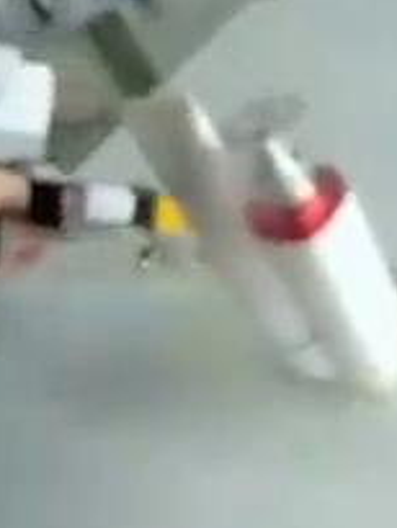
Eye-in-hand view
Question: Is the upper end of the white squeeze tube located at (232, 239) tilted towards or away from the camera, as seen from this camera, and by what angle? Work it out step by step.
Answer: Ends: upper (148, 94); lower (316, 384)
Axis, lower to upper (right, down, forward): x=-0.46, y=-0.74, z=-0.49
Result: 32 degrees towards

